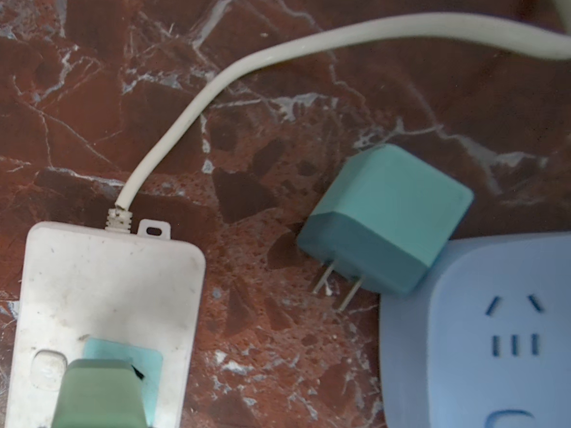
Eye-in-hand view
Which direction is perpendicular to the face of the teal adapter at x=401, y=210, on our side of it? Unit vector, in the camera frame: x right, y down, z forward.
[0.40, -0.13, -0.91]

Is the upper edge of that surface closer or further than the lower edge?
Further

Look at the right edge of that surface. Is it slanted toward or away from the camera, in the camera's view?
Away

